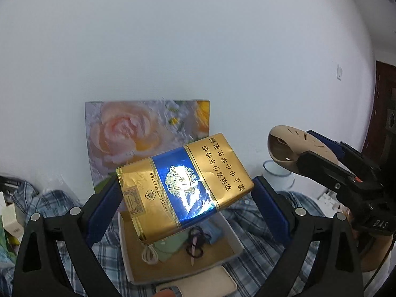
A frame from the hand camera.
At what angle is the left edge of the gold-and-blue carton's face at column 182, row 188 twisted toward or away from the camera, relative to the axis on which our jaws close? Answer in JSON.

{"direction": "toward", "degrees": 5}

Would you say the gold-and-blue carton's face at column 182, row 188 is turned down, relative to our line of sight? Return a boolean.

False

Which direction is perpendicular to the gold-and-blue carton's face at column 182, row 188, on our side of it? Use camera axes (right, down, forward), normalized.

x=0.15, y=-0.46, z=-0.88

